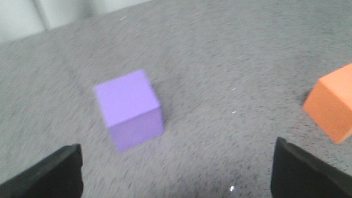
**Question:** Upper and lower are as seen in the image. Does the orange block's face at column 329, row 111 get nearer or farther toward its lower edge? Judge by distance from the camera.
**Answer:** farther

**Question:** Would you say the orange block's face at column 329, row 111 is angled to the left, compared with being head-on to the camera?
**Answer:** yes

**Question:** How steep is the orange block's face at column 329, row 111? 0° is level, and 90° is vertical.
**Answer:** 88 deg

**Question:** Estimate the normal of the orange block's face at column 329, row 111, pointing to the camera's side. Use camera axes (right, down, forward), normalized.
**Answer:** x=-0.91, y=0.38, z=-0.17

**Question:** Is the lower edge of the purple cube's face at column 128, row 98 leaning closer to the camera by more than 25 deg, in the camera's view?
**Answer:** yes

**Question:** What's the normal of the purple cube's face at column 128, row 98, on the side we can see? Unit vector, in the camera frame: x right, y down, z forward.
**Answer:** x=-0.06, y=-0.59, z=-0.80

